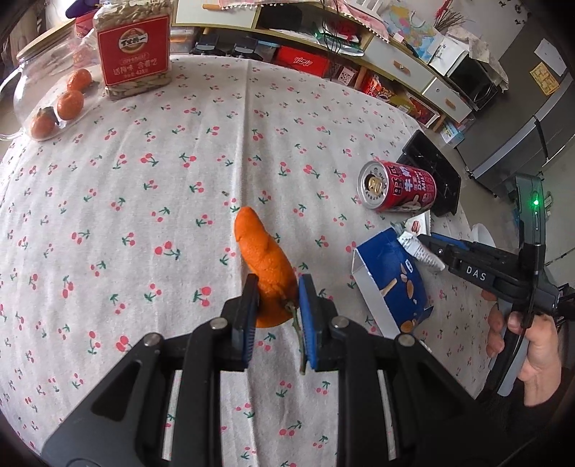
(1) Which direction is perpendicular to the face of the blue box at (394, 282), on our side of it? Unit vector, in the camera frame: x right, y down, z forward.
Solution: [0.37, -0.42, -0.83]
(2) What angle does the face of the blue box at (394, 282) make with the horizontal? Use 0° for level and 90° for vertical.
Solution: 4 deg
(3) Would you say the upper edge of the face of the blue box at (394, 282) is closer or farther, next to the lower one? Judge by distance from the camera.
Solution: farther
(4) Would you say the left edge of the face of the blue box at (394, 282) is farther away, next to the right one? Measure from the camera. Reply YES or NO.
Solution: NO
